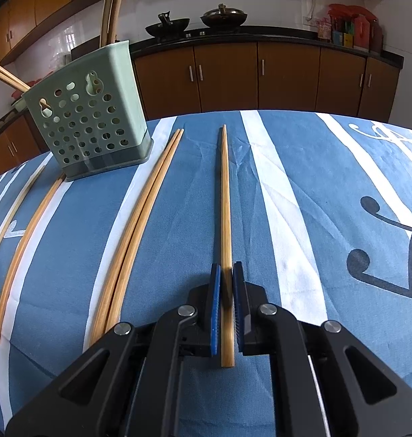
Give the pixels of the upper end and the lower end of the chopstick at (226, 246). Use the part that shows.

(224, 124) and (228, 367)

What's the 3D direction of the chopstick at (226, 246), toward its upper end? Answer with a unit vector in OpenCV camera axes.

(0.05, -0.76, 0.65)

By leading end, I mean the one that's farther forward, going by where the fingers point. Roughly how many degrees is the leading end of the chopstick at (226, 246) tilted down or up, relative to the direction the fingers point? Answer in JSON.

{"direction": "up", "degrees": 34}

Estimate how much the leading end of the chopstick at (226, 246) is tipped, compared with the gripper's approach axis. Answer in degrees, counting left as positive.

1

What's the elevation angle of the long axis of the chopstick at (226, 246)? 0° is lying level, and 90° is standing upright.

1 degree.

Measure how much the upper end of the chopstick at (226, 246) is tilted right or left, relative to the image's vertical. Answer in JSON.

{"direction": "left", "degrees": 1}

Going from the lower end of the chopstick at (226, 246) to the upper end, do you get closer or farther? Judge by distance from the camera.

Farther.

